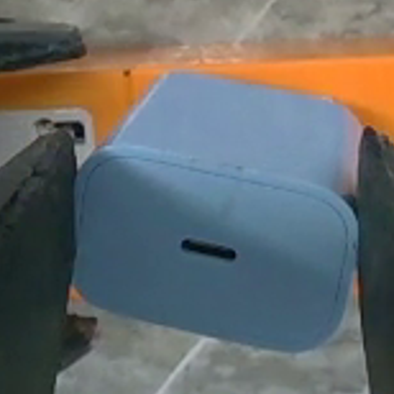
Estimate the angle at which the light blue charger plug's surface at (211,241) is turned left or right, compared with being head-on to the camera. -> 11° left.
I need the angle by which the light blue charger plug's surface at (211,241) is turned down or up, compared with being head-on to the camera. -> 25° down.
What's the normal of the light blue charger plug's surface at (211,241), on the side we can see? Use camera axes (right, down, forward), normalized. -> x=-0.19, y=0.38, z=-0.90
